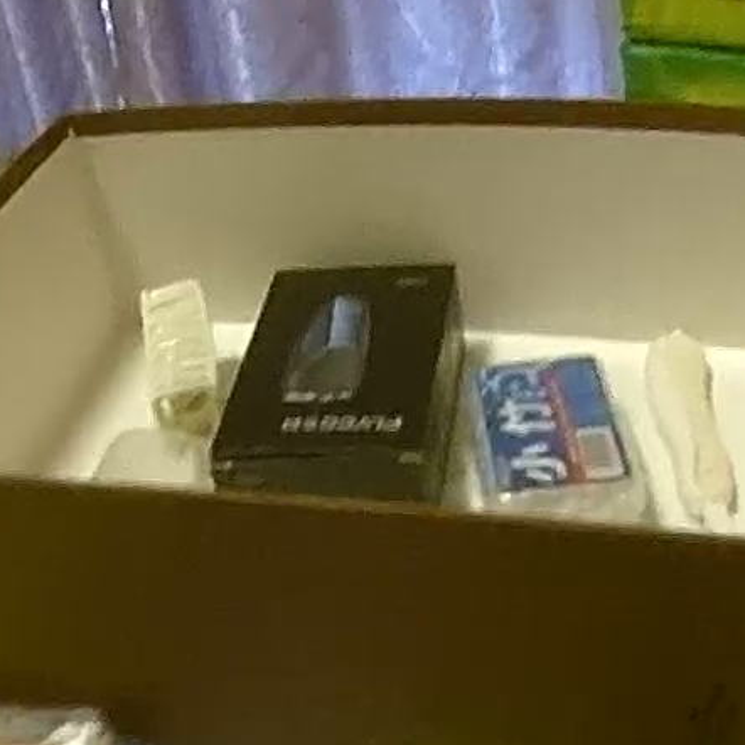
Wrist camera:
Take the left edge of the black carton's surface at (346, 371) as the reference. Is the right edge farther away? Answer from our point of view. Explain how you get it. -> Normal (right, down, forward): x=-0.13, y=-0.80, z=-0.59
Result: Nope
